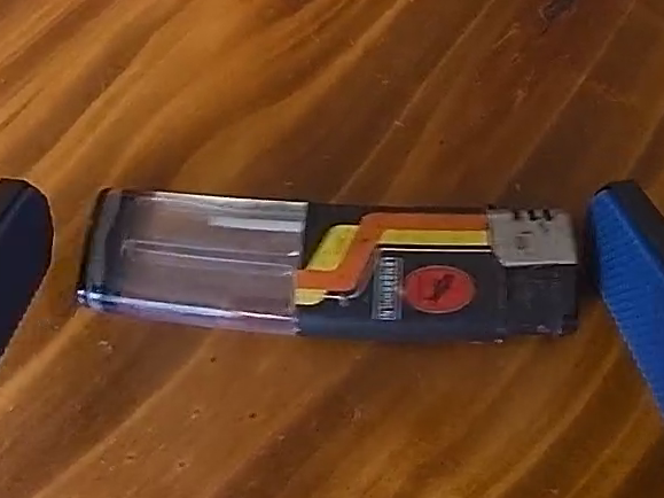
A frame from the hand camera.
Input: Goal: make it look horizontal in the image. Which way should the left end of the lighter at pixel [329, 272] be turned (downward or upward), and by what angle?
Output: turn it 4° downward
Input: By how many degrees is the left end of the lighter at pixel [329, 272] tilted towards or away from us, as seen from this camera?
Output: 3° away from us
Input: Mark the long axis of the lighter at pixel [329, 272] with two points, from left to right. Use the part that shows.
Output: [83, 243] and [577, 277]
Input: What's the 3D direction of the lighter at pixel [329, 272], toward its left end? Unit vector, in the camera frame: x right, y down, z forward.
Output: x=-1.00, y=-0.07, z=0.05
